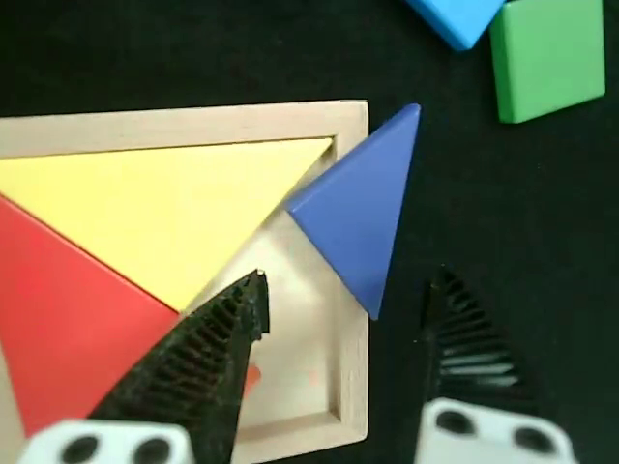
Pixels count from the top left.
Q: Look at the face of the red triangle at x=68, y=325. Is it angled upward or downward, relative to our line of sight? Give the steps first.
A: Normal (right, down, forward): (0.24, 0.28, -0.93)
Result: Down.
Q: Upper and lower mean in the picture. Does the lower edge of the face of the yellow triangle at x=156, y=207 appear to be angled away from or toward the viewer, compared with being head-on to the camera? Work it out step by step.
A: Normal (right, down, forward): (0.25, 0.28, -0.93)
Result: Away.
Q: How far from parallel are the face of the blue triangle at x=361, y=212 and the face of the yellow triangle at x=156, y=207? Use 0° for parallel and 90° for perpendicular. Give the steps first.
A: Normal (right, down, forward): (0.30, 0.29, -0.91)
Other normal: (0.25, 0.28, -0.93)
Result: 3°.
